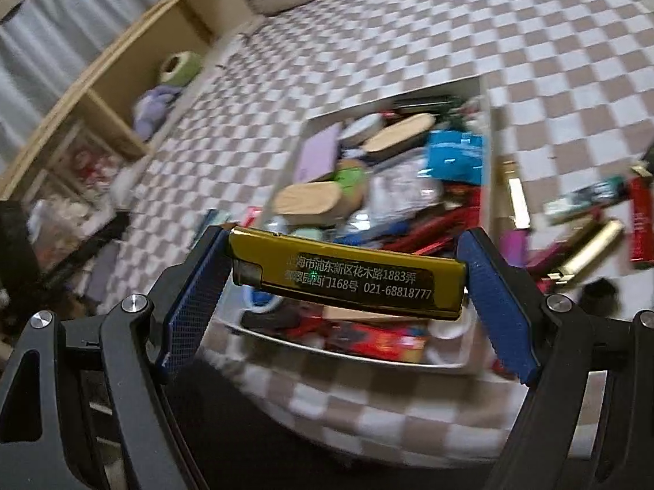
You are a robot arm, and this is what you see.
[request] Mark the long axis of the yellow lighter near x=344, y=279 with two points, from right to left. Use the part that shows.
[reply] x=464, y=297 and x=225, y=250
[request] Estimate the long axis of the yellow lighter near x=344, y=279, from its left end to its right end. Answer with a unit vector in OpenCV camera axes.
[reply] (0.97, 0.20, -0.13)
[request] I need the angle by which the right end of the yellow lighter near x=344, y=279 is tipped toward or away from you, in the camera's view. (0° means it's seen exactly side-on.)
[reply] 4 degrees toward.
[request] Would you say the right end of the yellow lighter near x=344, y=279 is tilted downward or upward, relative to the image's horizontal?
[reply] Down.
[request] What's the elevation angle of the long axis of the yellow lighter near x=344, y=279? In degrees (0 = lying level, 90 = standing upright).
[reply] 32 degrees.
